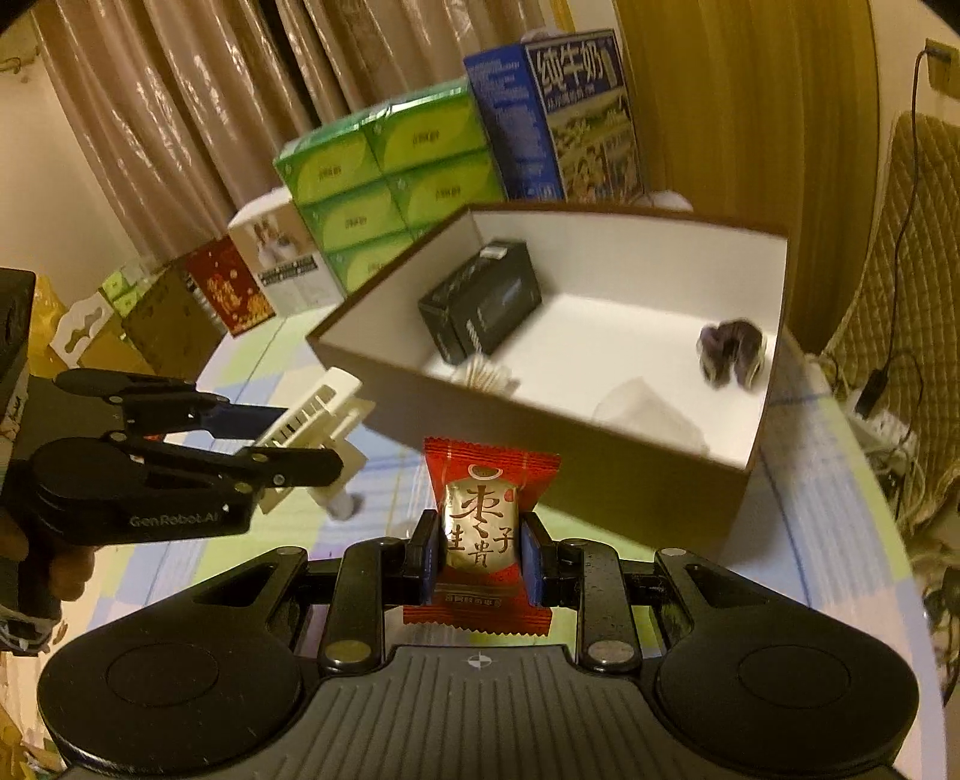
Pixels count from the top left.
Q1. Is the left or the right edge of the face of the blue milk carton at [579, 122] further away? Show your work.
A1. Normal (right, down, forward): (0.70, 0.32, -0.64)
Result: Right.

